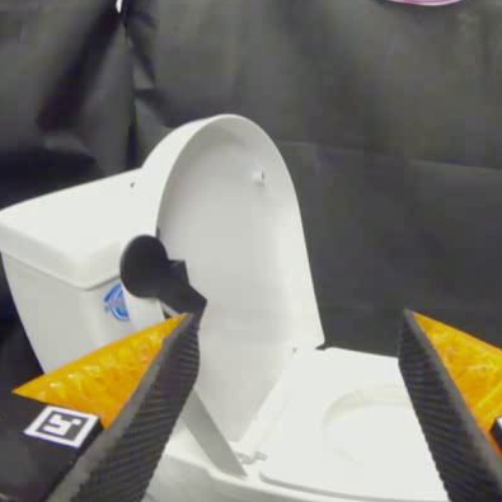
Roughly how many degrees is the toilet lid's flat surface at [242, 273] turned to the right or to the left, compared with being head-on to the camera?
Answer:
63° to the right.
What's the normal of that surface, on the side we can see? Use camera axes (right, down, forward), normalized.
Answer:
x=0.90, y=0.01, z=-0.44
